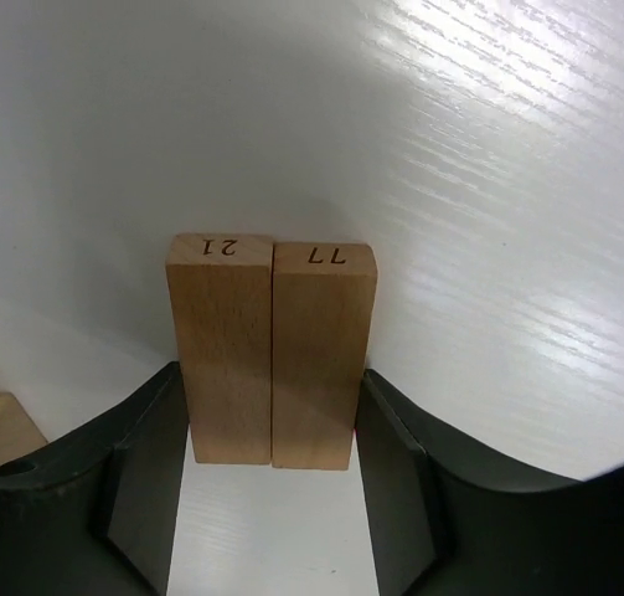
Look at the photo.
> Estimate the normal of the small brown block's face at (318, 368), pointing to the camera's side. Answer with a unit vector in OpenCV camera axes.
[0.04, 0.58, -0.81]
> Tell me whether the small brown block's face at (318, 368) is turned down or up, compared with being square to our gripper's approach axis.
Up
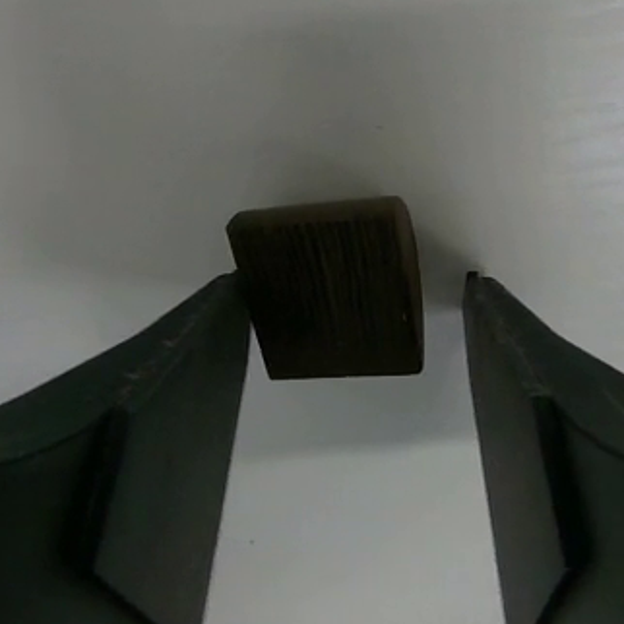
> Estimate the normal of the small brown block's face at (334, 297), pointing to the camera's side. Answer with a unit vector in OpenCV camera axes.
[-0.16, 0.53, -0.83]
